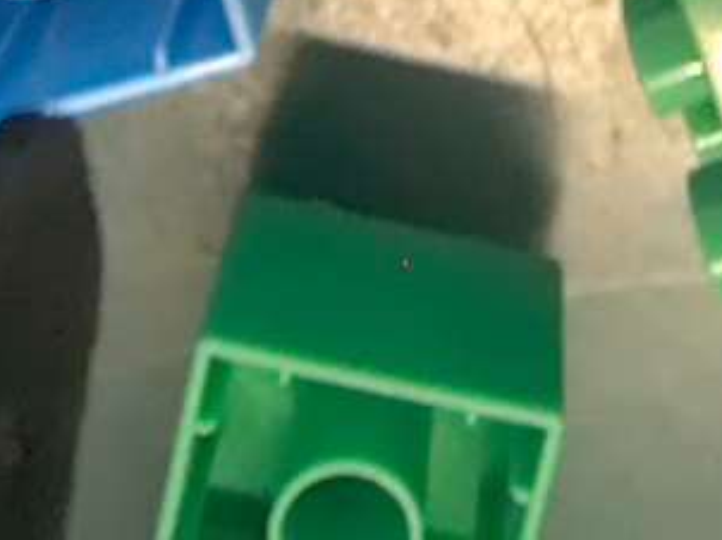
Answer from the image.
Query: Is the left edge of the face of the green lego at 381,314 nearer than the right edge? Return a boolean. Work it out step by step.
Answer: Normal (right, down, forward): [0.18, -0.74, -0.64]
Result: True
